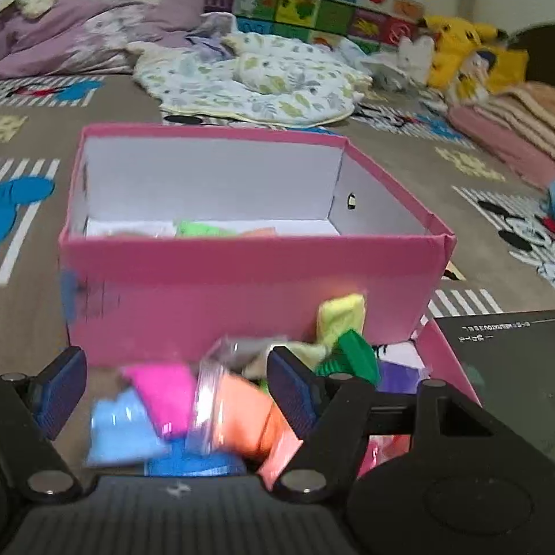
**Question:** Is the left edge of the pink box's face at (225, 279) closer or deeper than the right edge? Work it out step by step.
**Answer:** Normal (right, down, forward): (0.30, 0.59, -0.75)
Result: closer

